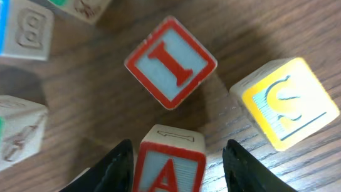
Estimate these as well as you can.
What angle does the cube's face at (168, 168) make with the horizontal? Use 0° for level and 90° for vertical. 4°
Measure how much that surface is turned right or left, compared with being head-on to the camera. left by 4°
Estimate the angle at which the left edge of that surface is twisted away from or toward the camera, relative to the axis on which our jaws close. away by 2°
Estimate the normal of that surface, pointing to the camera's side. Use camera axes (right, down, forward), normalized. [-0.06, 0.06, -1.00]
